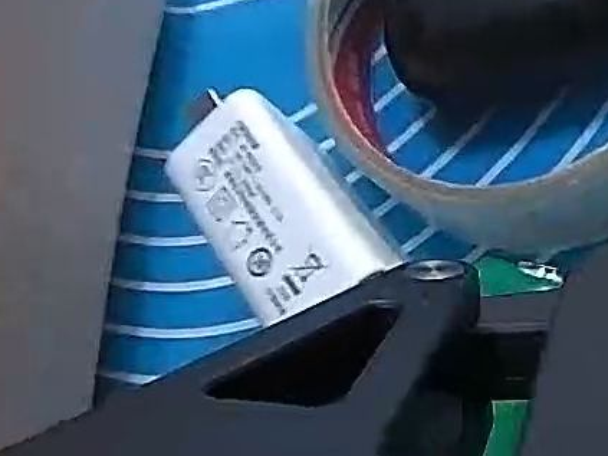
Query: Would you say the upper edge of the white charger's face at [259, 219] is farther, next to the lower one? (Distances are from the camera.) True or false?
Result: True
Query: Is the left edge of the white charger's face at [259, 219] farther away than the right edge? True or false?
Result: True
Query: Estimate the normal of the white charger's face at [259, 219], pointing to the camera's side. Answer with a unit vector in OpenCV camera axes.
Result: (-0.51, -0.32, -0.80)
